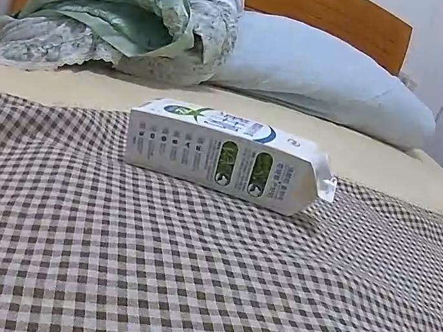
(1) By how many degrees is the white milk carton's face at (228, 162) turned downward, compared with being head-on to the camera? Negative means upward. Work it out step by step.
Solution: Normal (right, down, forward): [-0.21, 0.24, -0.95]
Result: 13
